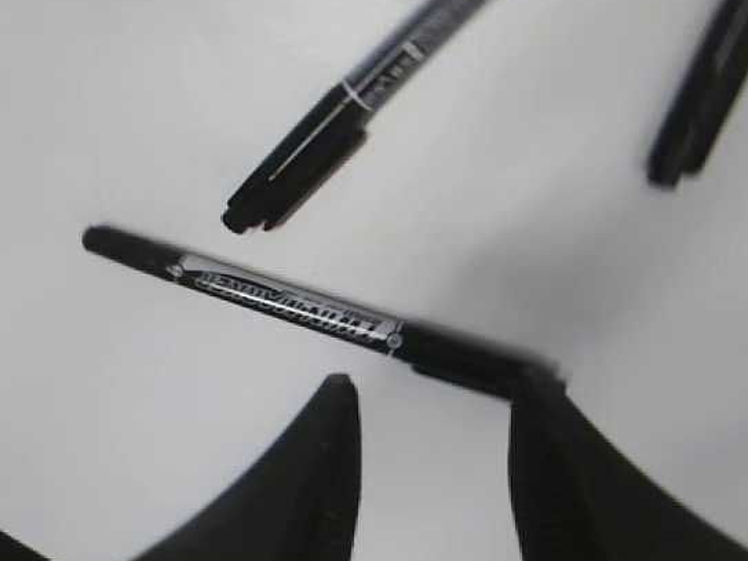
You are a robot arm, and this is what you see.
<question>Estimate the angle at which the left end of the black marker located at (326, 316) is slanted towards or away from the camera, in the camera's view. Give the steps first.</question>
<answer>Ends: left (84, 234); right (542, 390)
Axis, right to left (right, down, forward): [-0.94, -0.33, 0.07]
Result: 8° away from the camera</answer>
